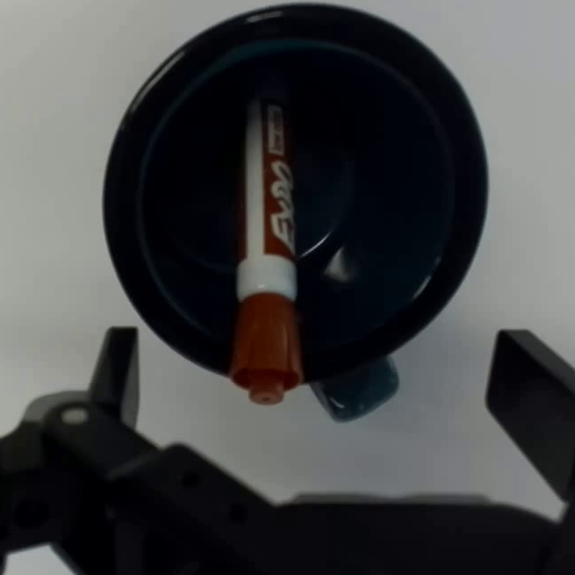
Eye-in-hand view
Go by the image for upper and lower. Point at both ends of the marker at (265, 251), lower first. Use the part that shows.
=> (269, 404) and (261, 94)
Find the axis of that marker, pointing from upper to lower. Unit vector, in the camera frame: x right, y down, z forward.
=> (0.04, 0.87, -0.50)
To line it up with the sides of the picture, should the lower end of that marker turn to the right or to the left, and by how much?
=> turn it to the left by 2°
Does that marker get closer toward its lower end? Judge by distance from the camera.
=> yes
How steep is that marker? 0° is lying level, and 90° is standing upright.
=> 46°
